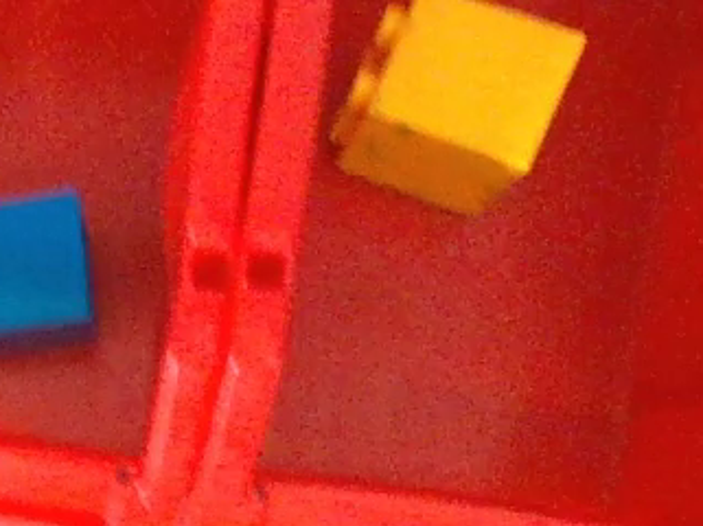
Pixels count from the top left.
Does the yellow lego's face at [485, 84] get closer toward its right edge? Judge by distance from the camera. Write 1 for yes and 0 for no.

0

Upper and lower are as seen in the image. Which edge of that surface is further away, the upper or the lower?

The upper edge.

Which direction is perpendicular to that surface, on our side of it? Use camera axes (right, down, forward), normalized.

x=0.23, y=-0.22, z=-0.95

